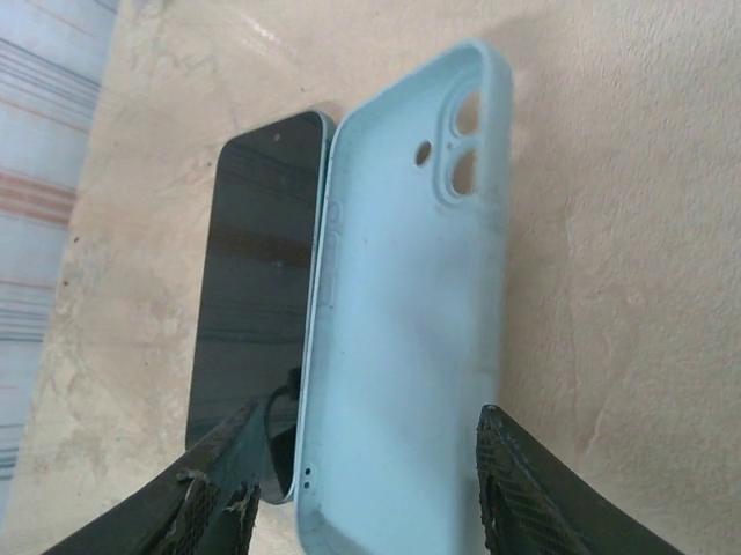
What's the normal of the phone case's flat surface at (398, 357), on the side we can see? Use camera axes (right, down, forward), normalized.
[-0.59, -0.16, -0.79]

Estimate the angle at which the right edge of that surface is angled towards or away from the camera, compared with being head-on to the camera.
33 degrees towards

